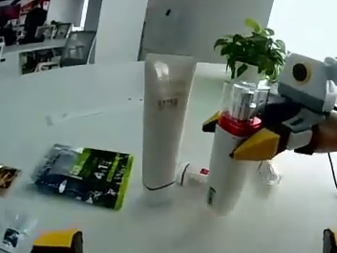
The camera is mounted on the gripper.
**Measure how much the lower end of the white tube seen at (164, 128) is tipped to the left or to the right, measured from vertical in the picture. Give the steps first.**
Ends: lower (156, 203); upper (175, 55)
Result: Left by 7°

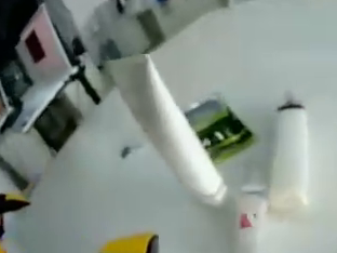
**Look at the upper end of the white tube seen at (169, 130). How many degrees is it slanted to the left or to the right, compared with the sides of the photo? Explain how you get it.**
Ends: upper (122, 55); lower (220, 202)
Result: Left by 34°

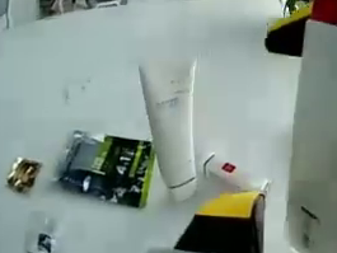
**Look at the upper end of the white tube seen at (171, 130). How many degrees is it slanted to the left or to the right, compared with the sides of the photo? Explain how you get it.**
Ends: upper (168, 59); lower (184, 200)
Result: Left by 6°

